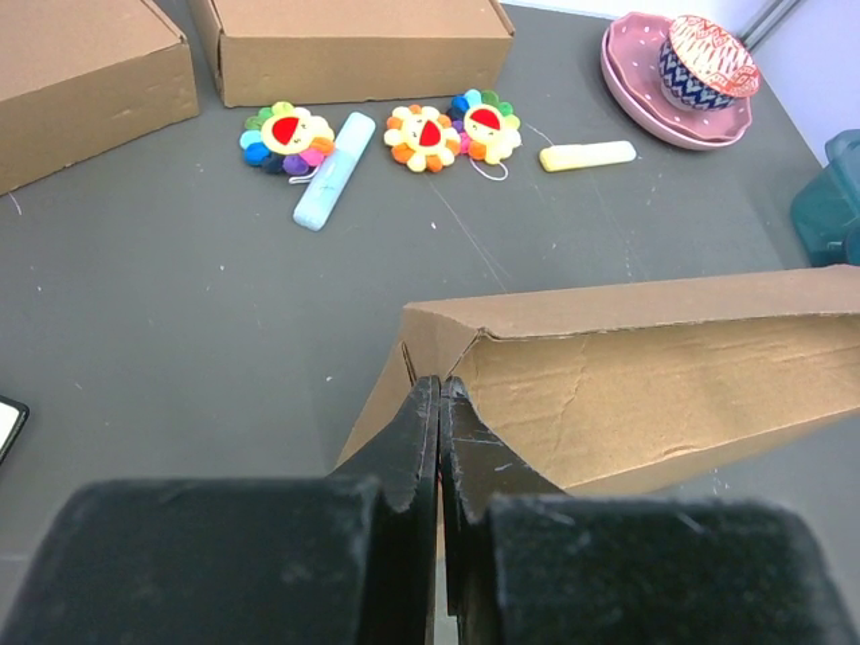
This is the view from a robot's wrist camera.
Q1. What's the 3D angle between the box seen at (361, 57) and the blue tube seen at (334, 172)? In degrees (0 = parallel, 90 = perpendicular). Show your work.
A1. Ends: left (202, 61); right (512, 54)
Axis, right to left (right, down, forward): (-0.88, 0.24, -0.42)
Other ends: upper (366, 115); lower (304, 227)
Other axis, lower to upper: (0.30, -0.84, 0.46)
Result: 49 deg.

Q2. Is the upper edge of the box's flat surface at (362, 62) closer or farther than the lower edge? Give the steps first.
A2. Normal (right, down, forward): (0.40, 0.83, -0.38)
Result: Closer.

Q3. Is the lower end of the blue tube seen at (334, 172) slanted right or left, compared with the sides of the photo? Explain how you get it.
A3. Ends: lower (304, 227); upper (366, 115)
Result: Left.

